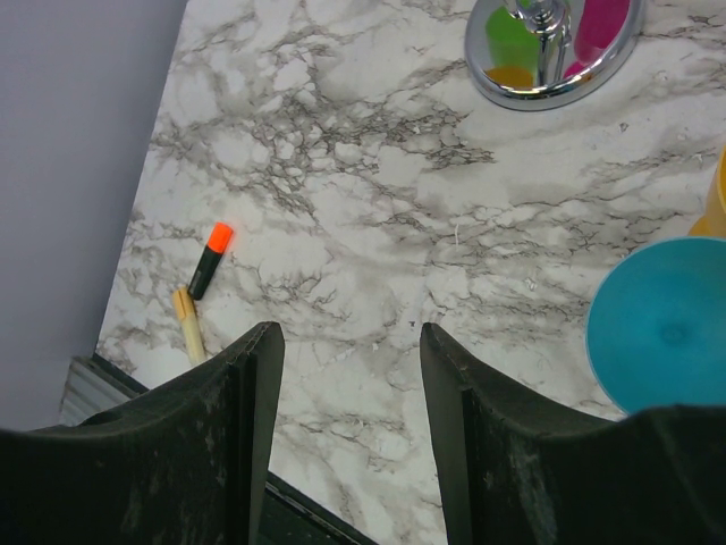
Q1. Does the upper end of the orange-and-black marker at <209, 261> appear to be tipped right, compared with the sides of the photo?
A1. yep

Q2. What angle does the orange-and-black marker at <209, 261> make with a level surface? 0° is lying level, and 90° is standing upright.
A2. 1 degree

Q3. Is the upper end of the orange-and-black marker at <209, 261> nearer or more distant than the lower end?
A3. nearer

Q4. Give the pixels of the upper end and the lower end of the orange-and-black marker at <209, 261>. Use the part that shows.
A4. <226, 224> and <191, 298>

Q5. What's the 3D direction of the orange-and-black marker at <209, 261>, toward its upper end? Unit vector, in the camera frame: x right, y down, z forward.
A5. [0.48, -0.85, -0.19]

